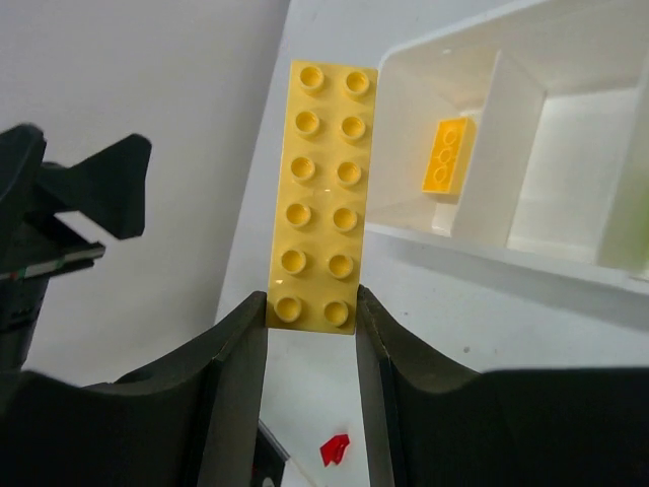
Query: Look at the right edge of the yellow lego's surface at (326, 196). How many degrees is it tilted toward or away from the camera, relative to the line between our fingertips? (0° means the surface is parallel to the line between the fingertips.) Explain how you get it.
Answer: Normal (right, down, forward): [0.00, -0.04, -1.00]
Line between the fingertips: [1.00, -0.01, -0.01]
Result: Away by 1°.
